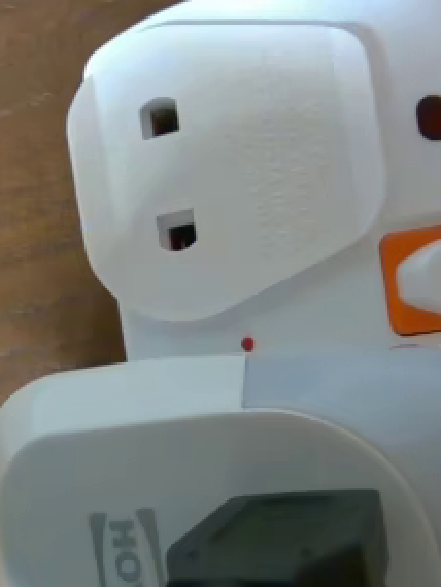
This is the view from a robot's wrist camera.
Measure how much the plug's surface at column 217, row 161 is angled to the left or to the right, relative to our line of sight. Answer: 9 deg to the left
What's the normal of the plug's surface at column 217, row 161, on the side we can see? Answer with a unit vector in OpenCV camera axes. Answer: (-0.14, -0.02, -0.99)
